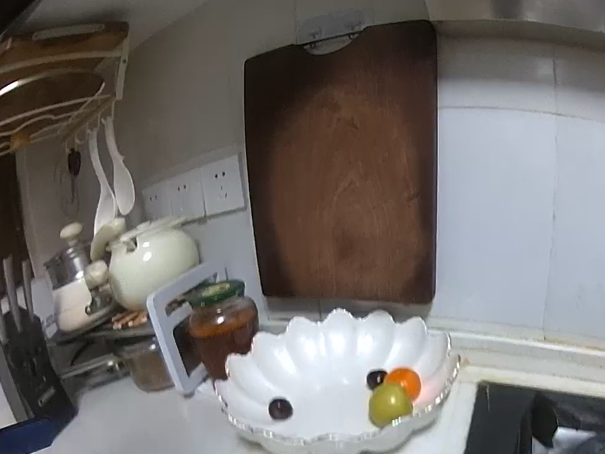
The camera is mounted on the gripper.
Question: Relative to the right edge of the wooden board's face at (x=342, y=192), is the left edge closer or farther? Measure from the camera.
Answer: farther

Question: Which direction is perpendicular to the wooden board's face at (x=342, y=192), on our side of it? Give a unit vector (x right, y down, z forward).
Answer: x=-0.50, y=0.16, z=-0.85

